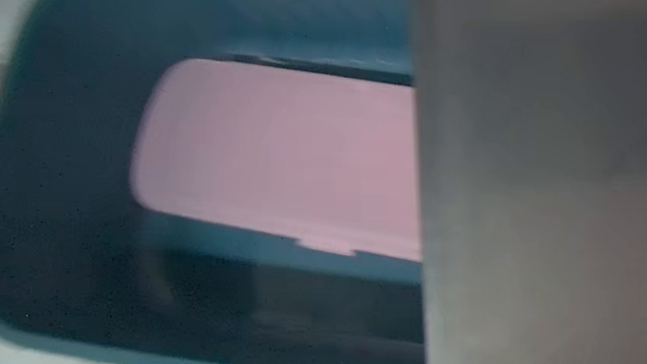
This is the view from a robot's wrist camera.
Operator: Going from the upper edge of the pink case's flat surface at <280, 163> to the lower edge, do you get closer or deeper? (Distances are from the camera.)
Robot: Closer
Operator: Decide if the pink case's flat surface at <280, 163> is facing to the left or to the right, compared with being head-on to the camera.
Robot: Left
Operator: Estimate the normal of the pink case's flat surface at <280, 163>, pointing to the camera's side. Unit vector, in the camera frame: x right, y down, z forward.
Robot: x=-0.62, y=-0.29, z=-0.73
